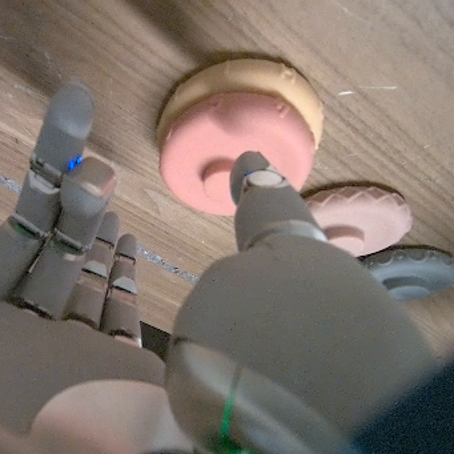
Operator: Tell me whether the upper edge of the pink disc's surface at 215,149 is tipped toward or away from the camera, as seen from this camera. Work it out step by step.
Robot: Normal (right, down, forward): x=-0.09, y=0.80, z=-0.59
Result: toward the camera
